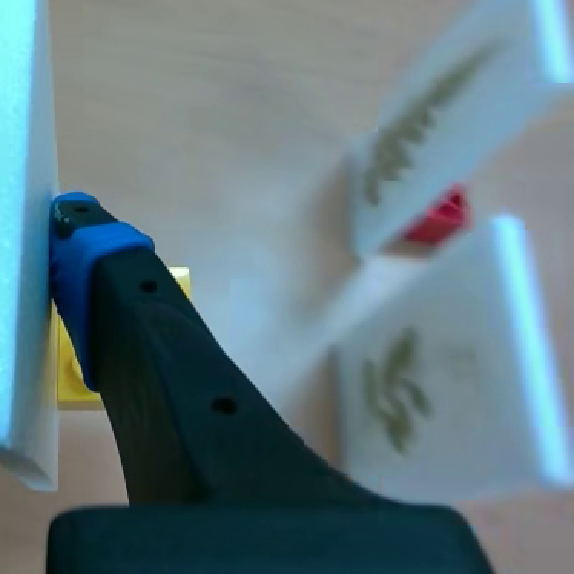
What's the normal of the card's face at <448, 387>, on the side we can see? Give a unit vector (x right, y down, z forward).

(-0.94, -0.12, -0.32)

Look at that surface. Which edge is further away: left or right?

left

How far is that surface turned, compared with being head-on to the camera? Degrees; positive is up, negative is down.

7

